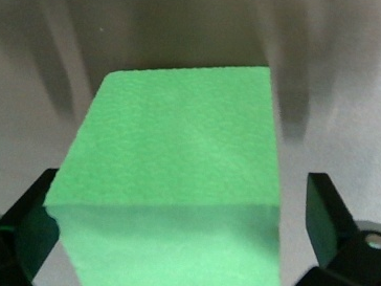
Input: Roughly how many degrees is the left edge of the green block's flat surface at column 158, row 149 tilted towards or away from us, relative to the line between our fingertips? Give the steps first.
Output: Normal (right, down, forward): x=-0.15, y=-0.69, z=-0.70
Line between the fingertips: x=1.00, y=-0.01, z=-0.06
Result: Away by 6 degrees.
